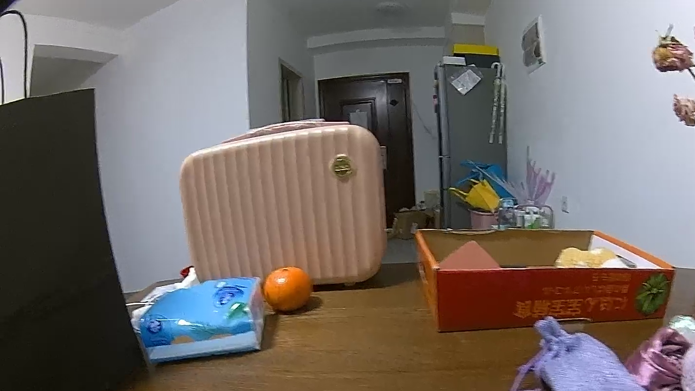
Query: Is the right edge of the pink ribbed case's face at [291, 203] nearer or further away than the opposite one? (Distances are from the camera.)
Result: Nearer.
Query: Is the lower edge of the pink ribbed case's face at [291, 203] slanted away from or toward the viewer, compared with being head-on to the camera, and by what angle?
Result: 7° away from the viewer.
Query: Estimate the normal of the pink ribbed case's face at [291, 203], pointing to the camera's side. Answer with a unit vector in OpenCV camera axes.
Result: x=-0.11, y=0.09, z=-0.99
